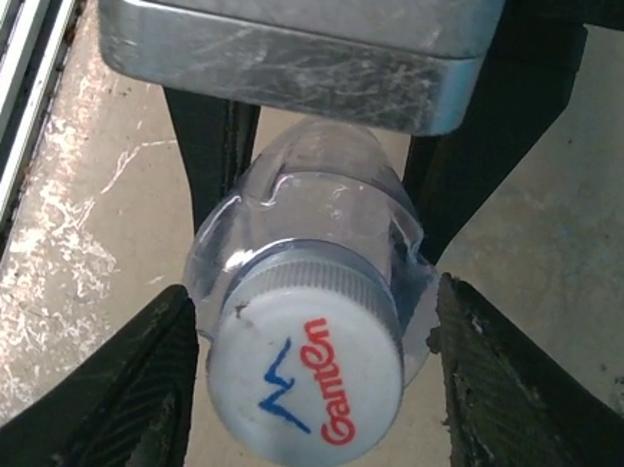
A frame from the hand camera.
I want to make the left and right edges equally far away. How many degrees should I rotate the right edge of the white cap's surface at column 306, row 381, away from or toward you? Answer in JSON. {"turn": "away", "degrees": 5}
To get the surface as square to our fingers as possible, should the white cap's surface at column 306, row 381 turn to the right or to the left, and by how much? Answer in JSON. {"turn": "right", "degrees": 3}
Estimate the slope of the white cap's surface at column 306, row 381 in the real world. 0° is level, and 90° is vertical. 18°
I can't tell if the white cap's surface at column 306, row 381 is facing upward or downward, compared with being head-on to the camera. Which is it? down
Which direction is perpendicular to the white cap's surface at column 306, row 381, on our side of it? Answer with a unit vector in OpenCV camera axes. [-0.06, 0.33, -0.94]
